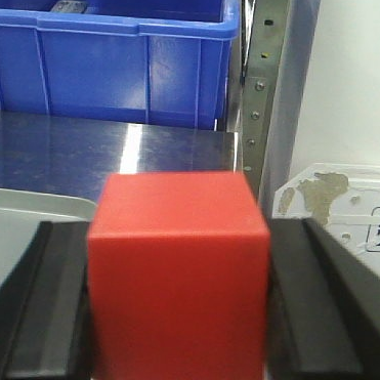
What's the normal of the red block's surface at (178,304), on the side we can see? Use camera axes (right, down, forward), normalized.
[0.11, 0.48, -0.87]
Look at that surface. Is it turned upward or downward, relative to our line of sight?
Down
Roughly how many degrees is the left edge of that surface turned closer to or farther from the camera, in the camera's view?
7° closer
